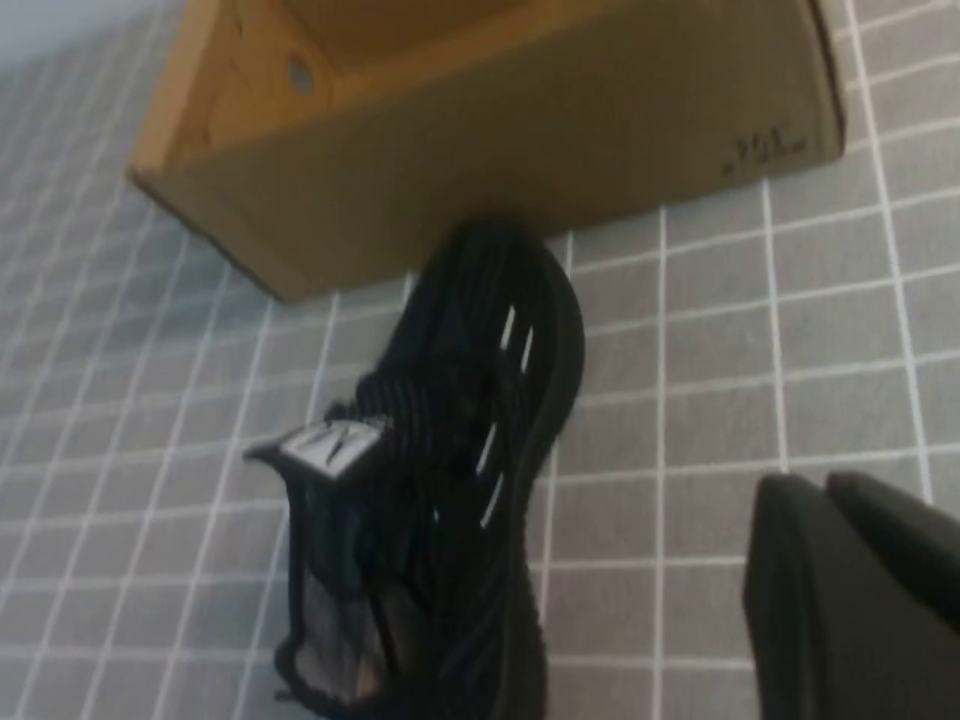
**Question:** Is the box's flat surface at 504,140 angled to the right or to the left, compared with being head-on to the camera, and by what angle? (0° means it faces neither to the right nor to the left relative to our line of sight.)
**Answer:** 1 degree left

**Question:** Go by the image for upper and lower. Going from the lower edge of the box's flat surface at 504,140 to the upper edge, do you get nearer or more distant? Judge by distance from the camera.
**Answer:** nearer

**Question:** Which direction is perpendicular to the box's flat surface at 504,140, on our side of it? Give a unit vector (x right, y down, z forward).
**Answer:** x=-0.03, y=0.87, z=-0.49

